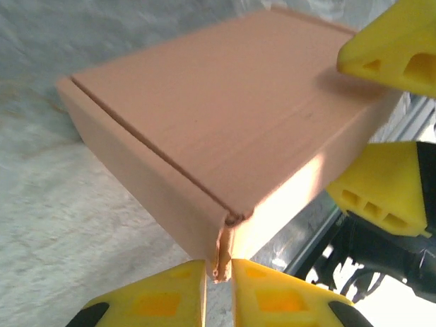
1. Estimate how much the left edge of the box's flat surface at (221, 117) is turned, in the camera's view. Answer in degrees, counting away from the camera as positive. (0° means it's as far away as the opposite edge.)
-2
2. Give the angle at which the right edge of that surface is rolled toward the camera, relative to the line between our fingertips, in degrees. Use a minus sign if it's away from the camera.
-1
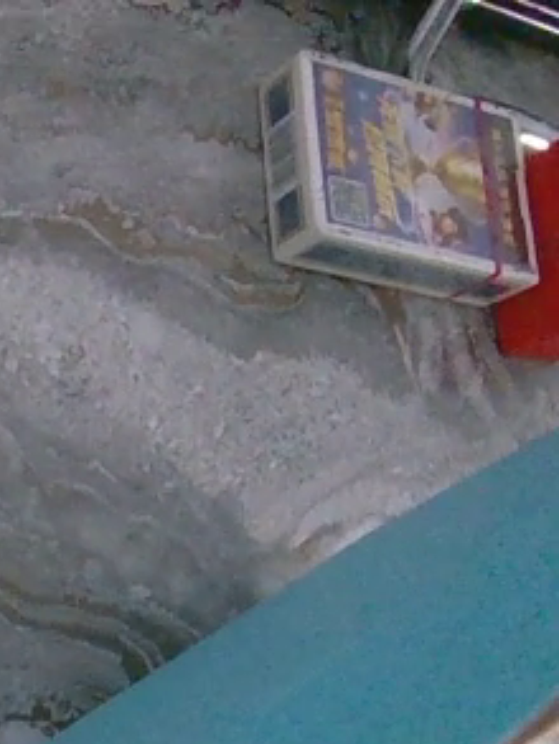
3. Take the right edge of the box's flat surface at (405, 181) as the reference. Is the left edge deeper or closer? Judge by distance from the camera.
Closer.
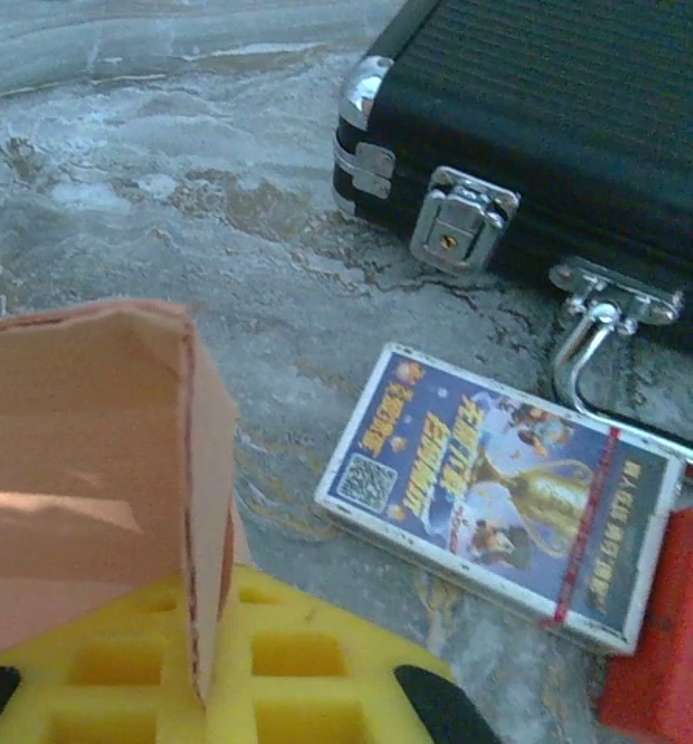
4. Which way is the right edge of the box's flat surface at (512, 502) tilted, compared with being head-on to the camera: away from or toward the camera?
Away from the camera.
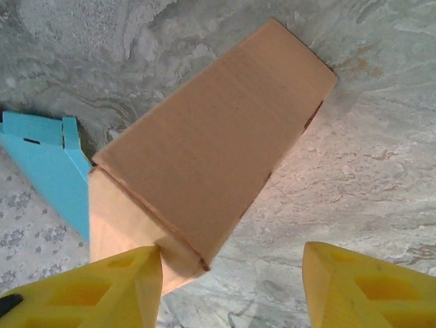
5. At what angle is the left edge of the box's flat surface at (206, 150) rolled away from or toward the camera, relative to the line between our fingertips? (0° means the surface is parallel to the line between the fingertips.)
22 degrees toward the camera.
